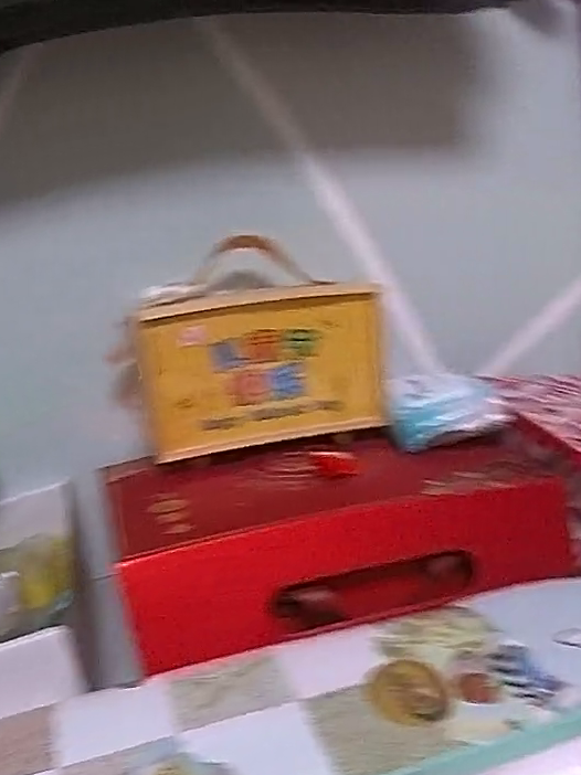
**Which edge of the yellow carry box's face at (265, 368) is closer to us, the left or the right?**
Left

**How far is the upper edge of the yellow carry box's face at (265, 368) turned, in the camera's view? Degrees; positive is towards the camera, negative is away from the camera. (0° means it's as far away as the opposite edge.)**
7

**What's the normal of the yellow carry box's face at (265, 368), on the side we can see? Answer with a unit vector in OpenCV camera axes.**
(0.26, 0.15, -0.95)

